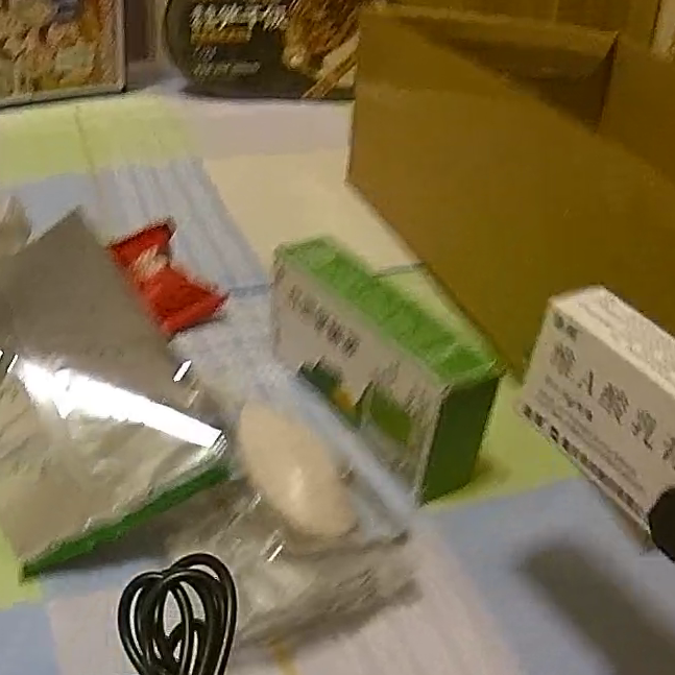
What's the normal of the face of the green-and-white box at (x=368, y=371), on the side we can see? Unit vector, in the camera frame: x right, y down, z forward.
x=-0.81, y=0.20, z=-0.55
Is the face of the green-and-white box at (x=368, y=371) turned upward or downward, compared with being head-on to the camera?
down
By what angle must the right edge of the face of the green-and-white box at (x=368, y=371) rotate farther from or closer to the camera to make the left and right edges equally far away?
turn it farther from the camera by 54 deg
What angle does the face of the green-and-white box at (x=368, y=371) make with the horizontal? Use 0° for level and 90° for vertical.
88 deg
